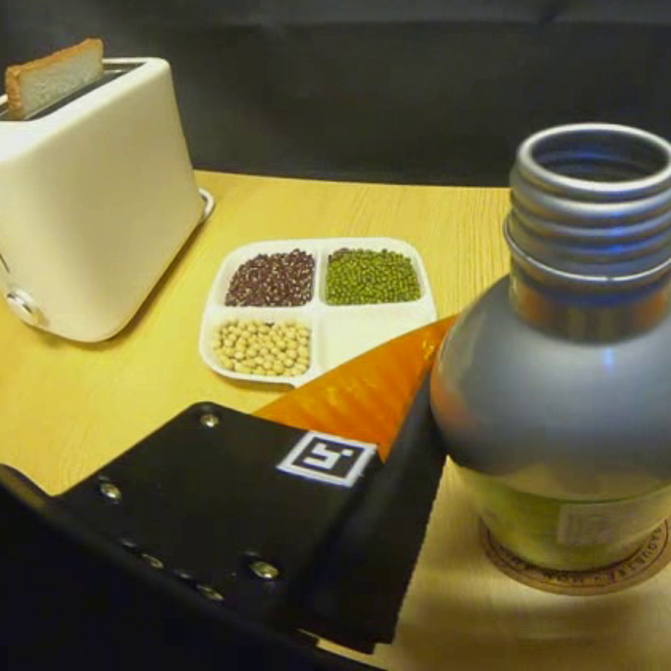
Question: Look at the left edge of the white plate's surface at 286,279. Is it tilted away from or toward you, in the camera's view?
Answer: Away

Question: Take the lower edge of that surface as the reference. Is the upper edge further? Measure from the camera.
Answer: Yes

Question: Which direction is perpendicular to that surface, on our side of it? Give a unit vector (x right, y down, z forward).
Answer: [-0.17, -0.68, -0.71]

